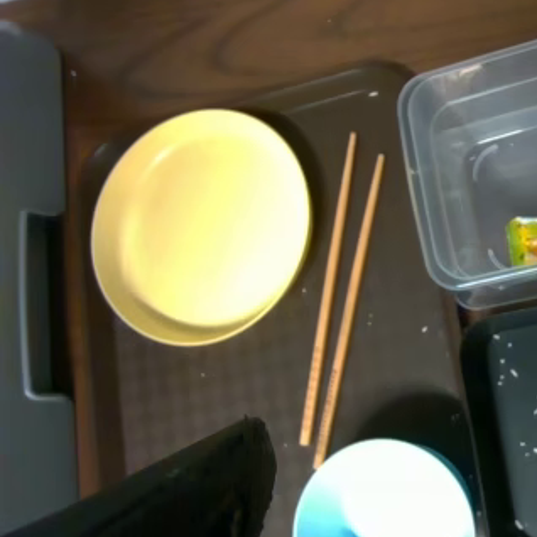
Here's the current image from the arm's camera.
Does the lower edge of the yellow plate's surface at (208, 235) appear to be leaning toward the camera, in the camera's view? Yes.
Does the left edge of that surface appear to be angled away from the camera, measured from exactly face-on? Yes.
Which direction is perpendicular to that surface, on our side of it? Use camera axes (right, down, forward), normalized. (-0.54, -0.12, -0.83)
